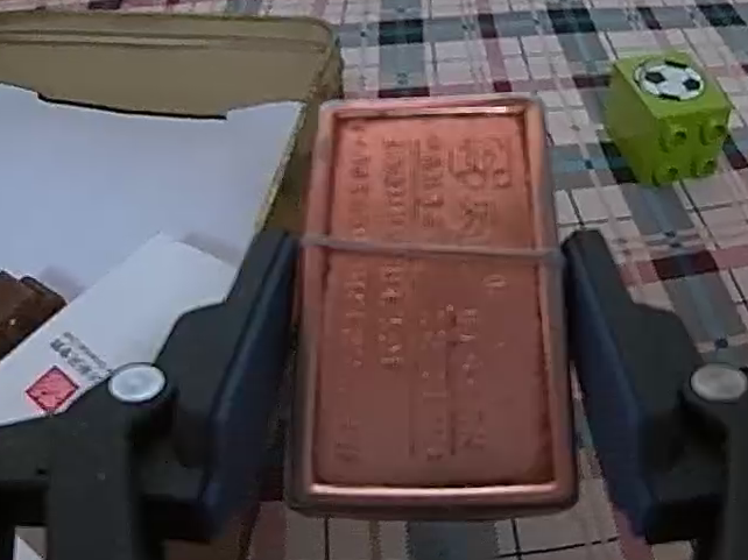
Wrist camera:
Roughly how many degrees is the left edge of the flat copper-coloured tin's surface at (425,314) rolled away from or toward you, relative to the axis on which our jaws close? 3° away
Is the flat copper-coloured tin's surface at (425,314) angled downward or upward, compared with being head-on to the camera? up
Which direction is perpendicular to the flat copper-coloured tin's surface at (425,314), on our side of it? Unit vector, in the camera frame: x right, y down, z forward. (-0.10, -0.40, -0.91)
